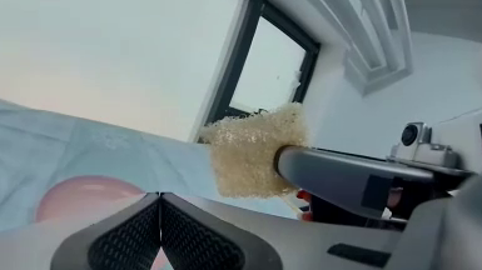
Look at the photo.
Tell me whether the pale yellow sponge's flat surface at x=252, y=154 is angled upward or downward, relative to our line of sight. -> Down.
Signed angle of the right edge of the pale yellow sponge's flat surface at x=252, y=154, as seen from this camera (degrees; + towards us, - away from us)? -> 10
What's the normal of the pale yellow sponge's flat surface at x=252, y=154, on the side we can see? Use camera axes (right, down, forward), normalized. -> [-0.21, 0.13, -0.97]
